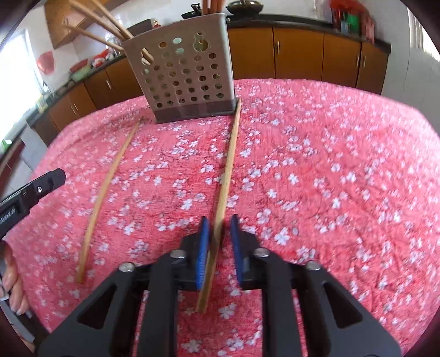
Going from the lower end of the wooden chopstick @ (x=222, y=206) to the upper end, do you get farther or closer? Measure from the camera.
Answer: farther
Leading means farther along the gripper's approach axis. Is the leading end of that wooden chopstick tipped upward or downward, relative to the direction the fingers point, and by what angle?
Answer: 40° upward
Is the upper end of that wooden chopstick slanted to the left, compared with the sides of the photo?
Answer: nope
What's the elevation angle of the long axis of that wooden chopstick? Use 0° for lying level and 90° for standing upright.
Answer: 1°
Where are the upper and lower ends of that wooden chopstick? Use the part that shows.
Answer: (x=240, y=98) and (x=201, y=312)
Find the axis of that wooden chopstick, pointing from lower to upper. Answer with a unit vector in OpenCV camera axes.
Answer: [0.16, -0.81, 0.57]
